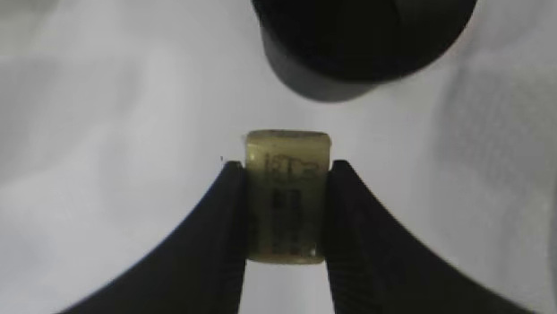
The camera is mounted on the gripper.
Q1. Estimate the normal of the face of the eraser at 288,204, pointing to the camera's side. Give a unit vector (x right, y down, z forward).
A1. (-0.06, 0.36, -0.93)

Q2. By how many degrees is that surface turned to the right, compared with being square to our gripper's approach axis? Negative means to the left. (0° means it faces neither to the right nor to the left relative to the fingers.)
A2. -4

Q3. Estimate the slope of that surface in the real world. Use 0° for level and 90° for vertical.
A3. 17°

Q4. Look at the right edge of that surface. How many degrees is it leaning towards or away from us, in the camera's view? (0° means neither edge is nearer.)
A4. towards by 3°

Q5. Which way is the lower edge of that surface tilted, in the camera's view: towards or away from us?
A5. away

